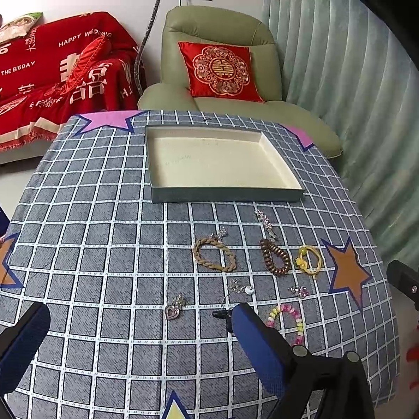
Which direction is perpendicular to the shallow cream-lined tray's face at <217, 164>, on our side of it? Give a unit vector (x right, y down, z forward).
[0.21, -0.66, -0.72]
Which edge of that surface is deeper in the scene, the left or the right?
the right edge
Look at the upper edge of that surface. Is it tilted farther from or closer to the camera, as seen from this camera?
farther from the camera
